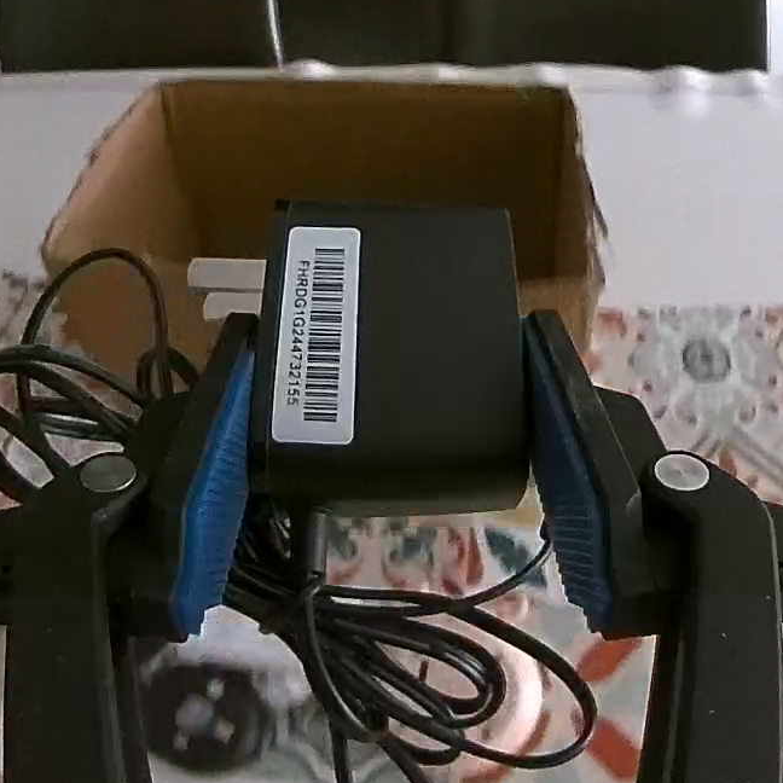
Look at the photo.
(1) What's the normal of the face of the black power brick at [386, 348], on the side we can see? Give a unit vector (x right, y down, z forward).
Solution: (0.04, -0.33, -0.94)
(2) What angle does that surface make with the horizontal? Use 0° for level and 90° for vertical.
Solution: 17°
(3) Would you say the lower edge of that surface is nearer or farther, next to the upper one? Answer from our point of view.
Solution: nearer
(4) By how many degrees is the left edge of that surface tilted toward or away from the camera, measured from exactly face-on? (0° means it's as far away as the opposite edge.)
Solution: 2° toward the camera
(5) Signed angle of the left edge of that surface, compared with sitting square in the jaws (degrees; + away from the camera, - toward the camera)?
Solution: -2
